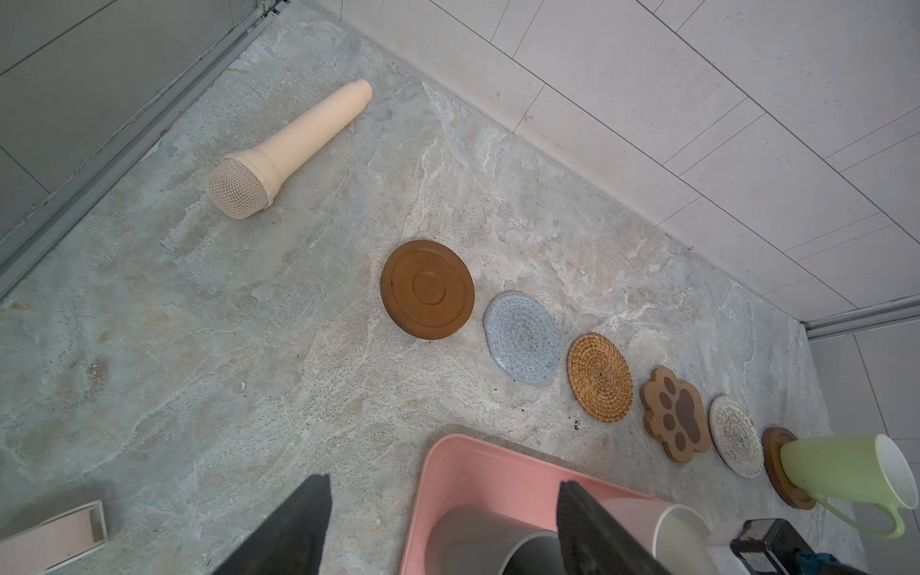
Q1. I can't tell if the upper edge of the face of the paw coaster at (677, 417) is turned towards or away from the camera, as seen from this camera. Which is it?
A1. Away from the camera.

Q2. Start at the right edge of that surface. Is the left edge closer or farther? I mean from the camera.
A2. Closer.

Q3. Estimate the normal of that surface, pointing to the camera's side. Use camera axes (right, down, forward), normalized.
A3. (0.41, -0.39, -0.83)

